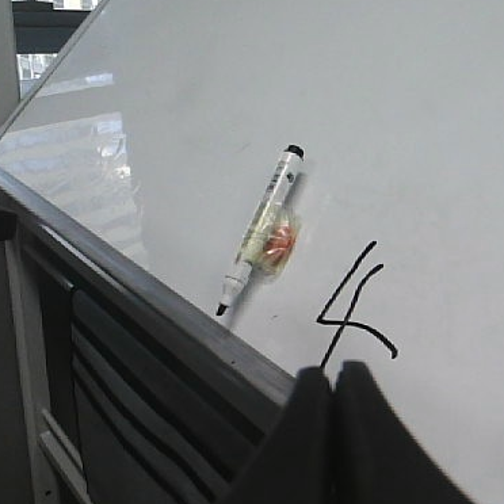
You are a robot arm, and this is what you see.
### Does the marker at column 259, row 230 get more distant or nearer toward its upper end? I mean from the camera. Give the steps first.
Ends: upper column 298, row 146; lower column 218, row 315
Axis, lower to upper (right, down, forward): [0.41, -0.88, 0.26]
Result: More distant

